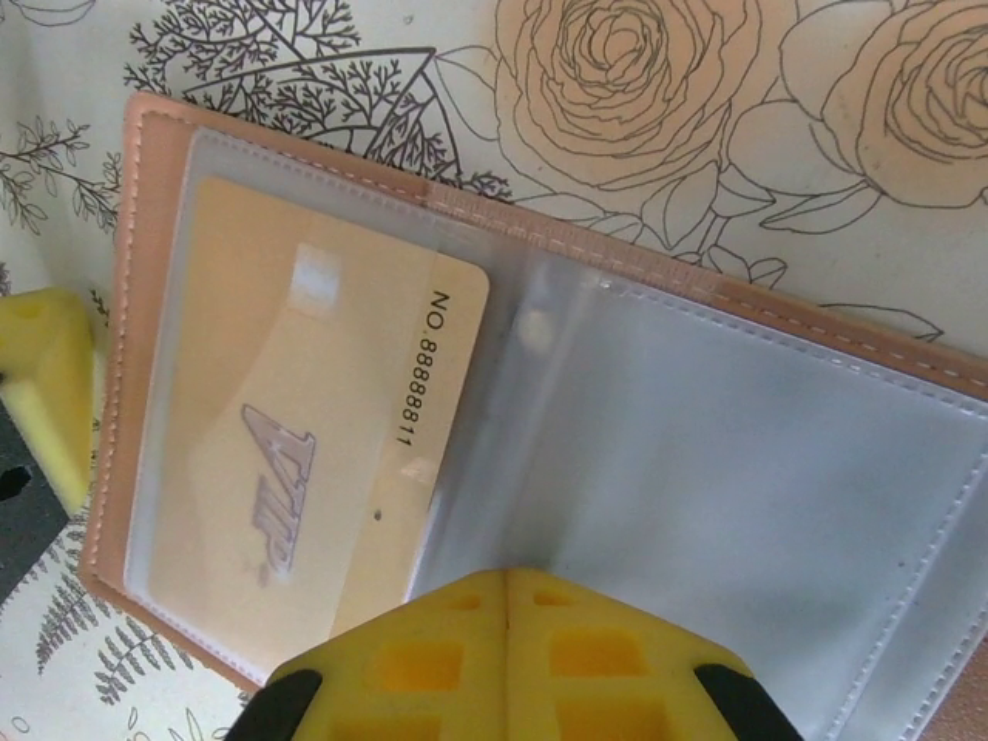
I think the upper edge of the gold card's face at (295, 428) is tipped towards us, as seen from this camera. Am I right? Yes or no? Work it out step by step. Normal (right, down, forward): (-0.37, 0.17, -0.92)
Result: yes
